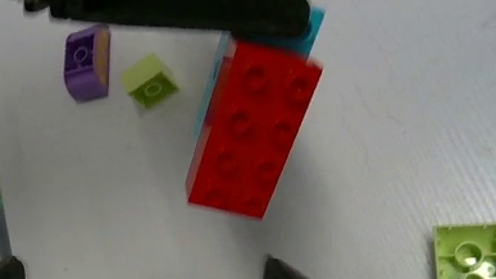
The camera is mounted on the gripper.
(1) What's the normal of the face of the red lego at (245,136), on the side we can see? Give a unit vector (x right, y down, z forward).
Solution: x=0.18, y=0.32, z=-0.93
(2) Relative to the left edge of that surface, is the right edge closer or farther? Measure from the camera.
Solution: Farther
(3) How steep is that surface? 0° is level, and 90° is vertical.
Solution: 49 degrees
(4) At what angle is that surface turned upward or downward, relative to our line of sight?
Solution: 19 degrees downward
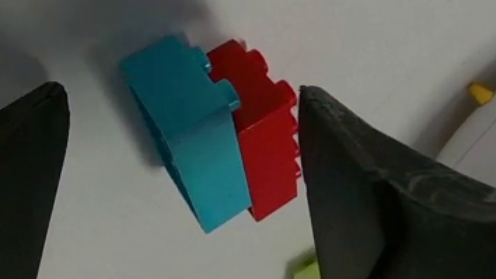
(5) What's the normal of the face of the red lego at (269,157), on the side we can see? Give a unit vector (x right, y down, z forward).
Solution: x=0.53, y=0.65, z=-0.54
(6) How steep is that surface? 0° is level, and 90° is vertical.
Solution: 4 degrees
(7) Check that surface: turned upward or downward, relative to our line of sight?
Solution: Downward
